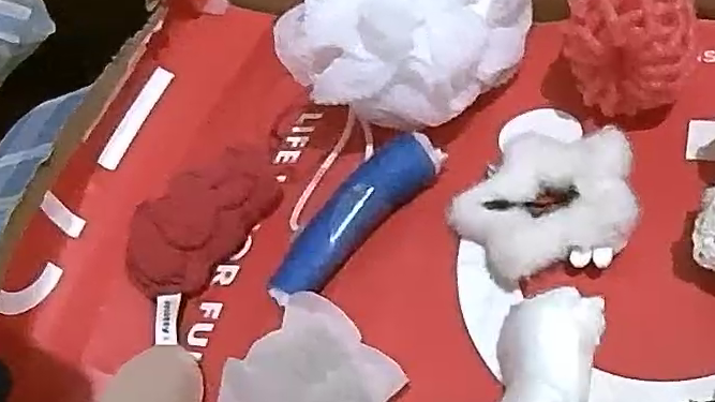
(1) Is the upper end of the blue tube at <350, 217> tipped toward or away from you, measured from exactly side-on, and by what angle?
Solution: Away by 7°
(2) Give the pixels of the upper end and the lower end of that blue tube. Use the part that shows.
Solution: <427, 138> and <276, 300>
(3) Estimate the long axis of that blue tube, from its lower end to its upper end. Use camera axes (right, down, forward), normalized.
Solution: (0.69, -0.71, 0.15)
